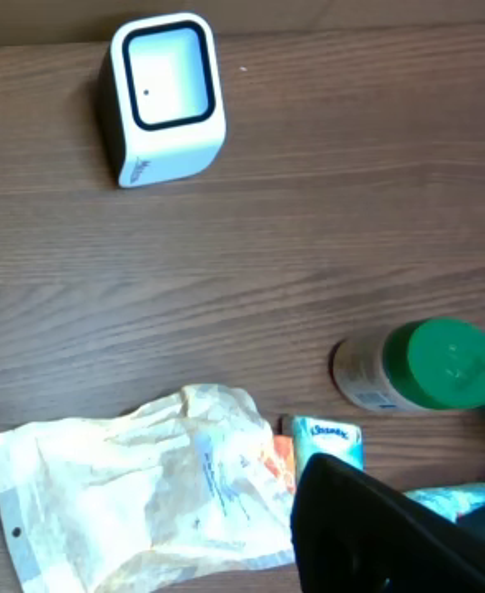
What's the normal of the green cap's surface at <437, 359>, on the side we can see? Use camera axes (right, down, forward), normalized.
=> x=0.46, y=-0.22, z=-0.86
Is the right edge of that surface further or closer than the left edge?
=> further
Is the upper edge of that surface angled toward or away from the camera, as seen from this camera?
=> away
